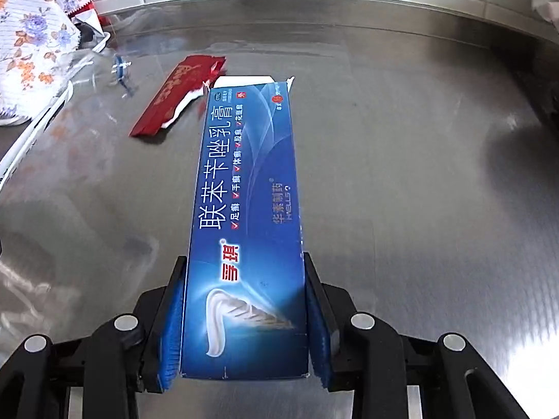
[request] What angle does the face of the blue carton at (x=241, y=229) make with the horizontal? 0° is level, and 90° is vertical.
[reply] 7°
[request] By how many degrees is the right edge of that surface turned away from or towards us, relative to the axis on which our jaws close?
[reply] 8° towards
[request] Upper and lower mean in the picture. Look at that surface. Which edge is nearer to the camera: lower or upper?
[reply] lower
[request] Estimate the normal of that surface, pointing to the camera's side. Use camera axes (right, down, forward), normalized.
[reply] x=-0.05, y=-0.48, z=-0.87
